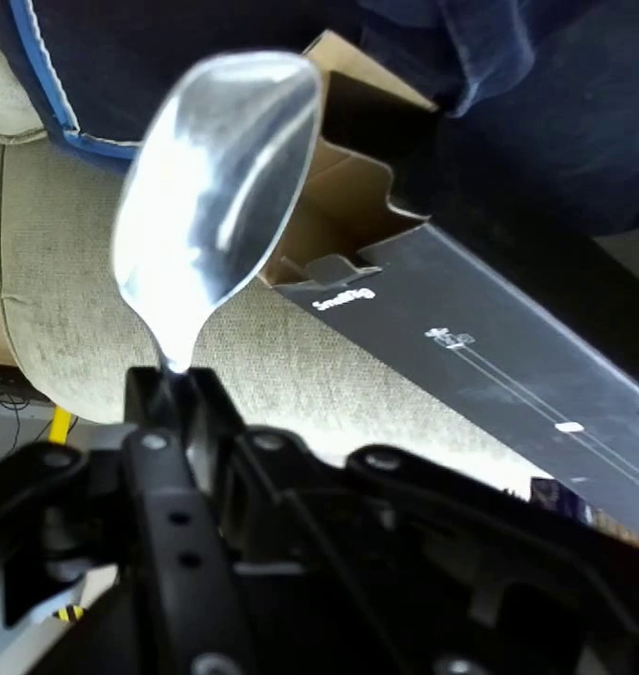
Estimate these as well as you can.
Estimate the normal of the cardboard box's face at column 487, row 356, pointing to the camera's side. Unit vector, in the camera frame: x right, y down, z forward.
x=-0.17, y=0.84, z=-0.51
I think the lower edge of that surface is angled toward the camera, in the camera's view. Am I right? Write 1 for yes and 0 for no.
0
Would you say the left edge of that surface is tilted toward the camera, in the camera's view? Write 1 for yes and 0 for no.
0
